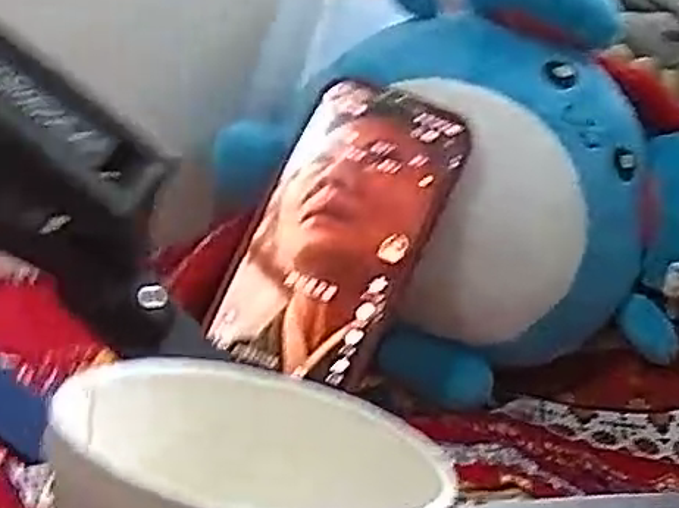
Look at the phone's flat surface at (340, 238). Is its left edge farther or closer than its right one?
Farther
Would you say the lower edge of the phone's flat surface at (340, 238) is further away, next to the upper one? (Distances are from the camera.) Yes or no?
No
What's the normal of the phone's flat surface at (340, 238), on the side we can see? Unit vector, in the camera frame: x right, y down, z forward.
(-0.14, -0.28, -0.95)
